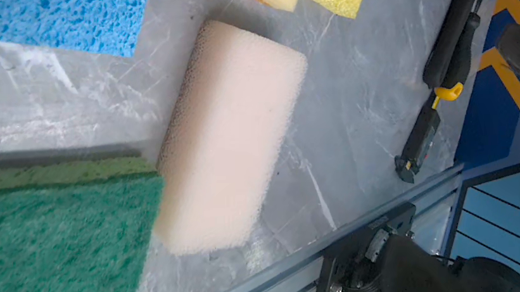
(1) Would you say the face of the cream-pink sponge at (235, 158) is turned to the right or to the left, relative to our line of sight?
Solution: Right
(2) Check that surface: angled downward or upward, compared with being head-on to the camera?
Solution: Down
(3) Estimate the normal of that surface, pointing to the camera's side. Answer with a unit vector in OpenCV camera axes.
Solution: x=0.73, y=0.36, z=-0.57
